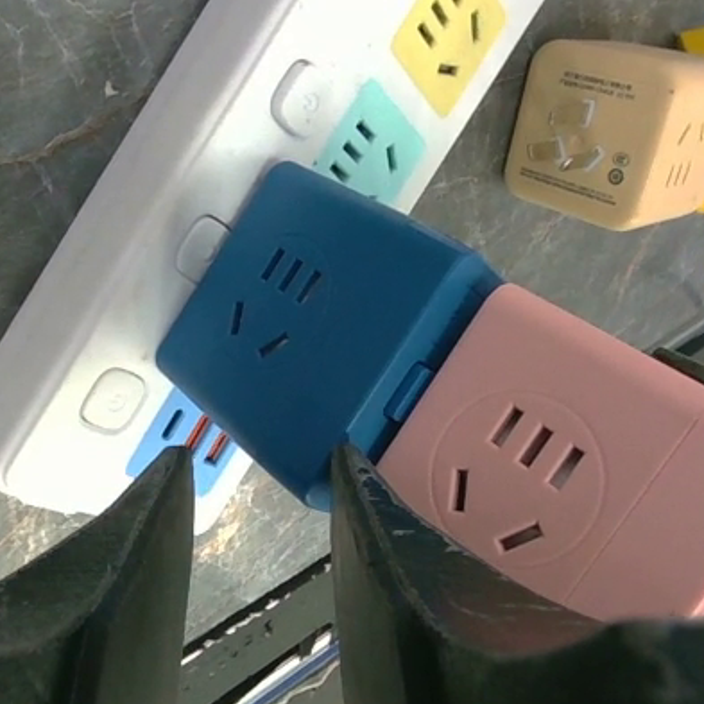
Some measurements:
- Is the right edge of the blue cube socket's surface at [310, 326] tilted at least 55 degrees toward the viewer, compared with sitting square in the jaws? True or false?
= false
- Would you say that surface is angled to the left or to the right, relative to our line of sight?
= to the left
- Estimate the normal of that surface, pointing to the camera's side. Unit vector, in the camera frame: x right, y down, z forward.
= [-0.51, -0.30, -0.81]
